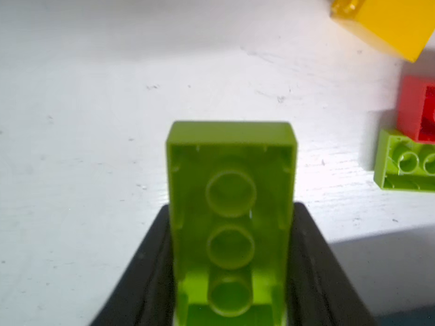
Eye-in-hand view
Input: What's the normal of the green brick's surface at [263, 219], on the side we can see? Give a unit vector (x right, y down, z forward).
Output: x=-0.07, y=0.49, z=-0.87
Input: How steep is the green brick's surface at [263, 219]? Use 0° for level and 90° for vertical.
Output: 6°.
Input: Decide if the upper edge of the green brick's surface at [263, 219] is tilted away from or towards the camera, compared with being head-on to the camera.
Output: Towards.
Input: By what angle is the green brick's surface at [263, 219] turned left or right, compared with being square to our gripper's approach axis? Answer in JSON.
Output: {"direction": "left", "degrees": 2}
